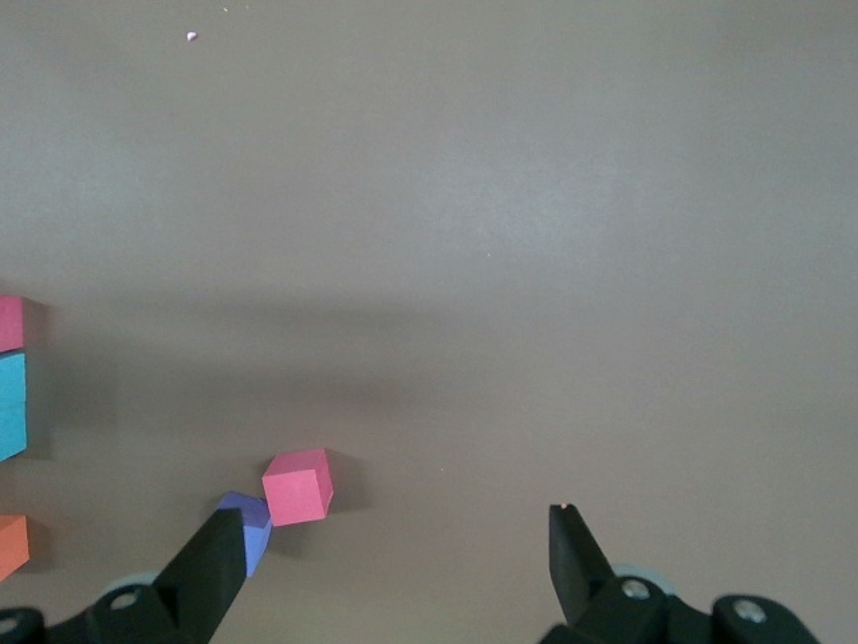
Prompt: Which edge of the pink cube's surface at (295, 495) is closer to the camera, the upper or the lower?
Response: the upper edge

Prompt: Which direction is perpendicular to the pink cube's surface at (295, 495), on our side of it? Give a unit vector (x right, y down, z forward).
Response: x=0.00, y=0.14, z=-0.99

